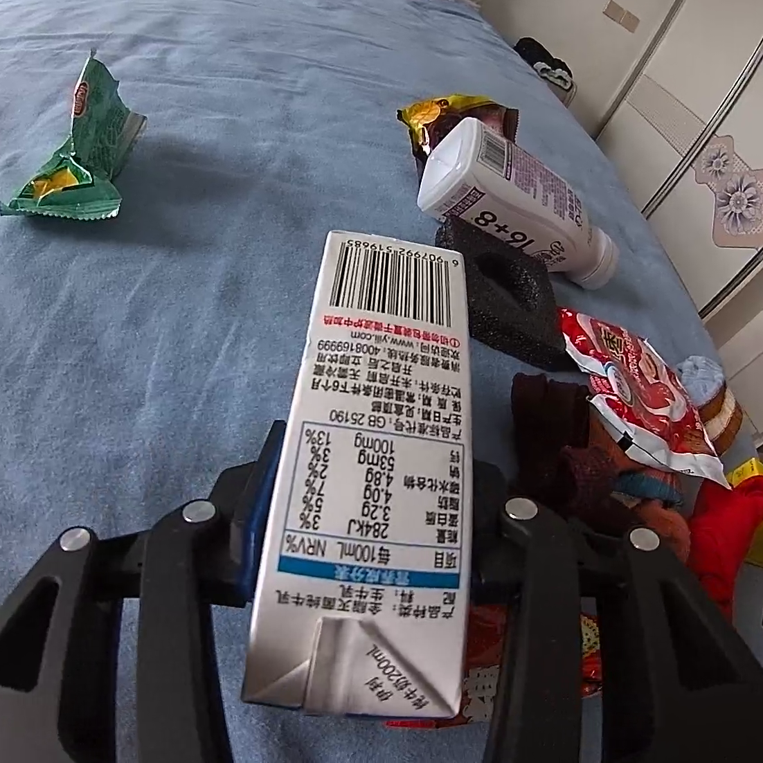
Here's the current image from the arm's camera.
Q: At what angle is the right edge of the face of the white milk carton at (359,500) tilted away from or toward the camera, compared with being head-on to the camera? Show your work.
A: Normal (right, down, forward): (0.23, -0.50, -0.84)
Result: 11° away from the camera
